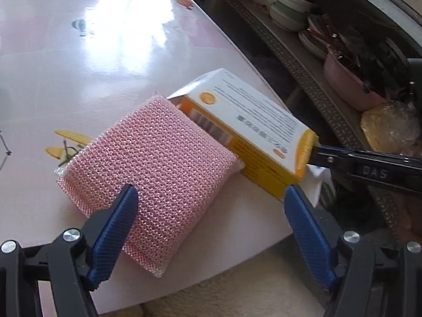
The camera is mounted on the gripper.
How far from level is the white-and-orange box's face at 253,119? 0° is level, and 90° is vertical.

1 degree

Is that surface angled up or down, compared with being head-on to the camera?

up

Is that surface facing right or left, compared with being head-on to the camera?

right

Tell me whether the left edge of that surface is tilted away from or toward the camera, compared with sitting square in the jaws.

toward

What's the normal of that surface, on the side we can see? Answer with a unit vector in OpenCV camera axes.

(0.32, -0.54, -0.77)

